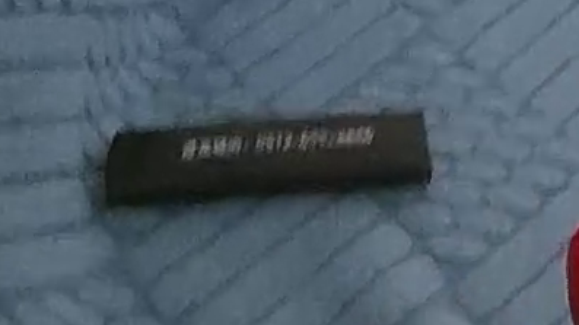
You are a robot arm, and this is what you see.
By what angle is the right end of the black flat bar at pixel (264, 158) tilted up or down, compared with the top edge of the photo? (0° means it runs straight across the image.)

Up by 4 deg

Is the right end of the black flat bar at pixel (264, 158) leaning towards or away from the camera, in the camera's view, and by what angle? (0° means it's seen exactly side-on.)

0 deg

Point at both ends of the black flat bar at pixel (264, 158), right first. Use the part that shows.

(431, 149) and (98, 170)

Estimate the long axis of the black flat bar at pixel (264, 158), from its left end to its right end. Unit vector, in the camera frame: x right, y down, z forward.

(1.00, -0.05, 0.03)

